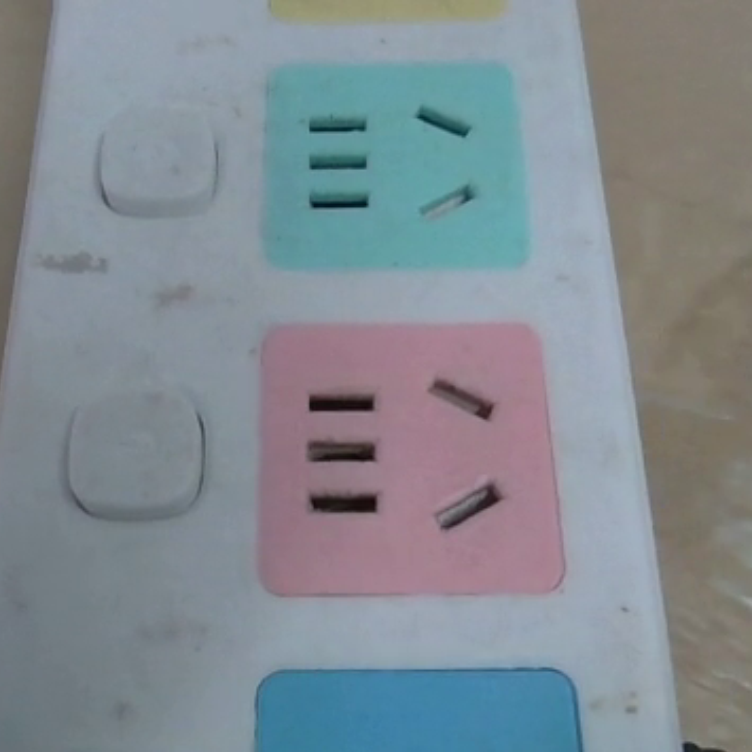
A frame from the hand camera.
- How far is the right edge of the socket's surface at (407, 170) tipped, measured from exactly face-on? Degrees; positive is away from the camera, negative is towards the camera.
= 7
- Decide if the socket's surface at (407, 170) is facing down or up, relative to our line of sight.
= Up.
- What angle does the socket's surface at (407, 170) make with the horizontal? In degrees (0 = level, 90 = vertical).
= 10 deg.
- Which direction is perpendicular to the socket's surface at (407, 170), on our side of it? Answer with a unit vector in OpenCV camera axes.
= x=0.07, y=-0.46, z=-0.89
